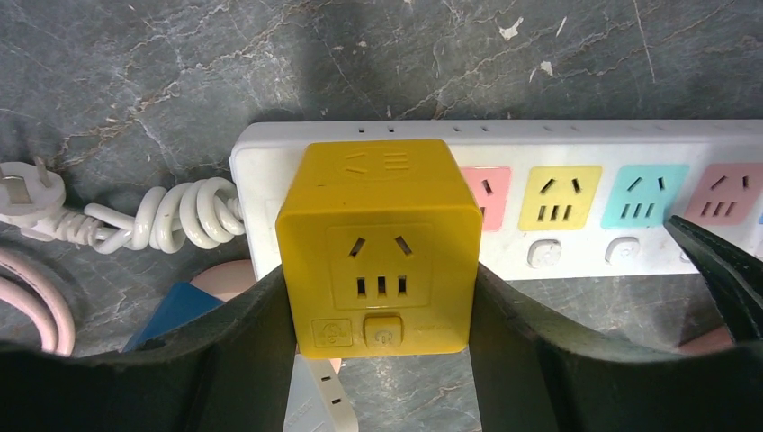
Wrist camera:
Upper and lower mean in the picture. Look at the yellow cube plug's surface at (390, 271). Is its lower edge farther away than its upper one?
Yes

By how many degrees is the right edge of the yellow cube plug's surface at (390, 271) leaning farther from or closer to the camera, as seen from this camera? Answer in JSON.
{"direction": "farther", "degrees": 4}

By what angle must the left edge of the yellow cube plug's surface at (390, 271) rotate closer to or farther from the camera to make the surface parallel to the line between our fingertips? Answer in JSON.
{"turn": "farther", "degrees": 2}

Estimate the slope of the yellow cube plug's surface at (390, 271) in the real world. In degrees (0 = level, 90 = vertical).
2 degrees

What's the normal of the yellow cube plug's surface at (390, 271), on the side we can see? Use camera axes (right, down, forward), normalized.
(0.03, 0.48, -0.88)

